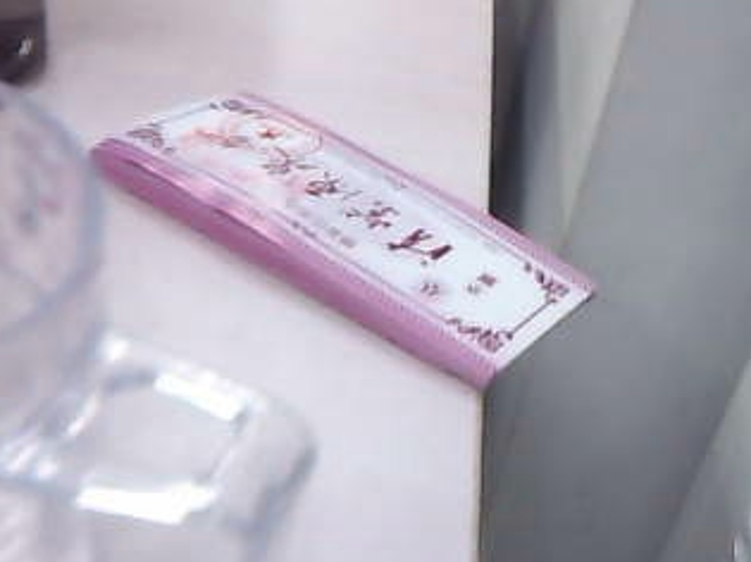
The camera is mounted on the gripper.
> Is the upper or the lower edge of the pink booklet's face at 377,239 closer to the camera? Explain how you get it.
Normal (right, down, forward): [0.15, -0.79, -0.60]
Result: lower
